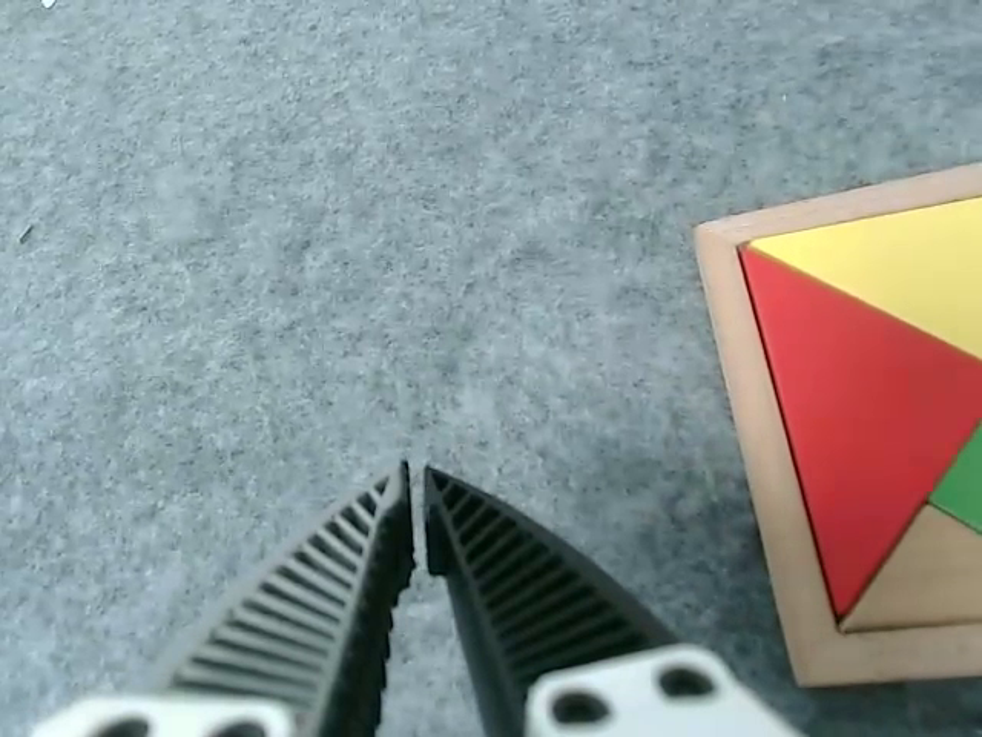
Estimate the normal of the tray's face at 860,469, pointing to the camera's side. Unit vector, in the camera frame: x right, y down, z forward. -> [-0.35, -0.38, -0.85]
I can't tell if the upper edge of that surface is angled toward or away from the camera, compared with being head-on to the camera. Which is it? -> Away
